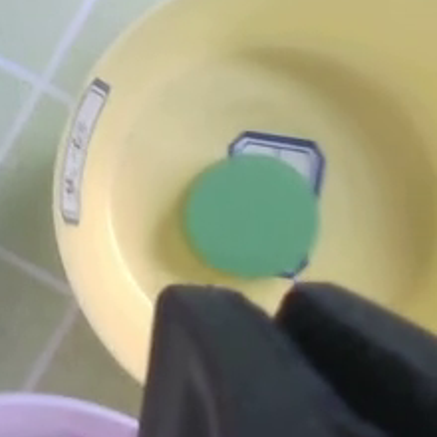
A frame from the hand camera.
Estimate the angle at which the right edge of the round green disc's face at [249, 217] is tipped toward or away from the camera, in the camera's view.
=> away by 7 deg
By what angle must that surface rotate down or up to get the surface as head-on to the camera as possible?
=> turn it down by 3 deg
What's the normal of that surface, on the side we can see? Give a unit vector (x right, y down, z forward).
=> [0.10, -0.04, -0.99]
